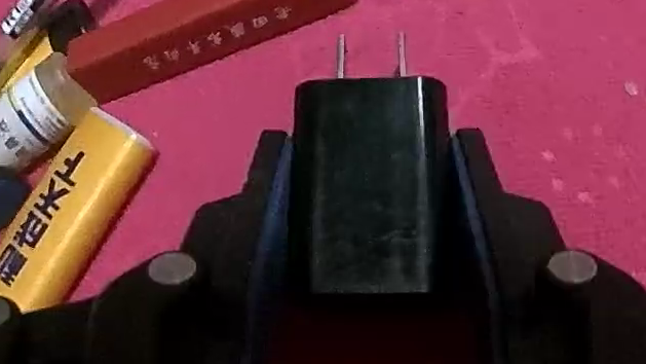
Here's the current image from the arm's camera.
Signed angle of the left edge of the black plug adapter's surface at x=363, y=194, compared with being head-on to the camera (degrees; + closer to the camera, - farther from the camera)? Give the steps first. Normal (right, down, forward): (-0.12, -0.25, -0.96)
Result: -4
